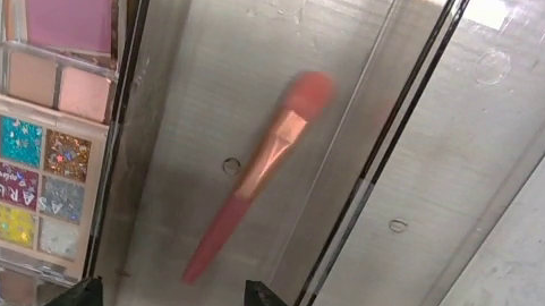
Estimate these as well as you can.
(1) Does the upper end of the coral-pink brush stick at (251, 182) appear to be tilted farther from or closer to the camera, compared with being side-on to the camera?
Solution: Closer
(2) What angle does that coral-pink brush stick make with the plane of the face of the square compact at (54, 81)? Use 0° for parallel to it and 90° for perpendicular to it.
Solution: 20 deg
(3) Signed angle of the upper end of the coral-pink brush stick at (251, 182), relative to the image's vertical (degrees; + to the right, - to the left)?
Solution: 33
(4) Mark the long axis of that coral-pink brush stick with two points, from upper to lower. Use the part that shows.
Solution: (324, 73) and (185, 283)
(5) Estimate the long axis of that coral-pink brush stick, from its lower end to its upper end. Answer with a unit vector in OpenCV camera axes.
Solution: x=0.52, y=-0.80, z=-0.29
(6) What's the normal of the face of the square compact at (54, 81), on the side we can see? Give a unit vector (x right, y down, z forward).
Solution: x=0.08, y=-0.02, z=-1.00
